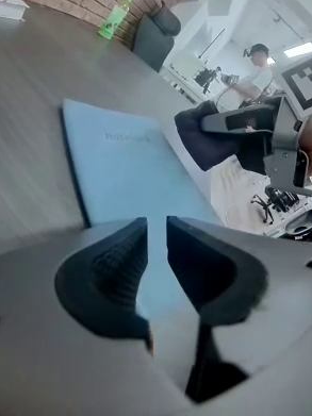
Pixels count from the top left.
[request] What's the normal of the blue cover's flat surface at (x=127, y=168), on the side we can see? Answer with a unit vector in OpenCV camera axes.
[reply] [0.60, -0.41, -0.69]
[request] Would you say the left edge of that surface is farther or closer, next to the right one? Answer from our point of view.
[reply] Closer
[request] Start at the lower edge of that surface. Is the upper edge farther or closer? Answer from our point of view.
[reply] Farther
